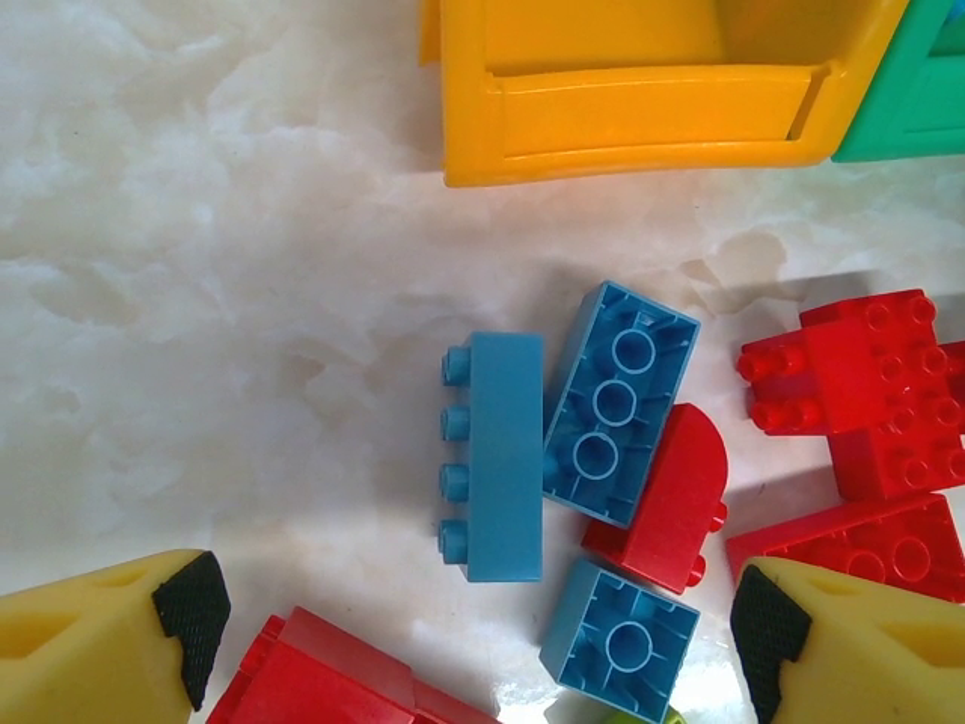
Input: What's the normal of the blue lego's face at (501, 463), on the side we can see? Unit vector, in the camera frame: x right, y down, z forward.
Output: [0.10, -0.14, -0.98]
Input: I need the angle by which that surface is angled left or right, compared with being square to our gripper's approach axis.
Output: right by 6°
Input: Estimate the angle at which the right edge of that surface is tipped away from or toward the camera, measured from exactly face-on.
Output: away by 8°
